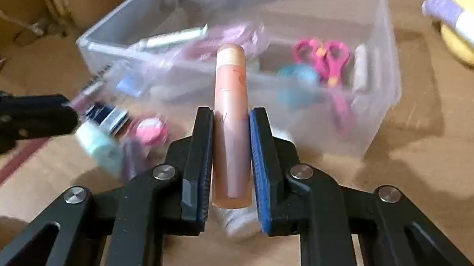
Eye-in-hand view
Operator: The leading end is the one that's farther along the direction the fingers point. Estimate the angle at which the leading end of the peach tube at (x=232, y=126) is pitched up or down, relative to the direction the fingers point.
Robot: Up by 26 degrees
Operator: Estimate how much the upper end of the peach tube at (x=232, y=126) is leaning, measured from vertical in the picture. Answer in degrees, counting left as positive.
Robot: 1
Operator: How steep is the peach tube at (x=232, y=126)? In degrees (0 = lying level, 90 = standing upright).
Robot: 5 degrees
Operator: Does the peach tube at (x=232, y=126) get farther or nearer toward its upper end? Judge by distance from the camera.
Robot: Farther
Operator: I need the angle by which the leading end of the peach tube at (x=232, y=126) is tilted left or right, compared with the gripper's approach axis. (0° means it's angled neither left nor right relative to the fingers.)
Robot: 0 degrees
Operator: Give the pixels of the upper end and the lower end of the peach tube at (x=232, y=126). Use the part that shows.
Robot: (x=230, y=43) and (x=233, y=209)
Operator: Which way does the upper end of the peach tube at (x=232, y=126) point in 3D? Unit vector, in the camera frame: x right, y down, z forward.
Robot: [-0.02, -0.85, 0.53]
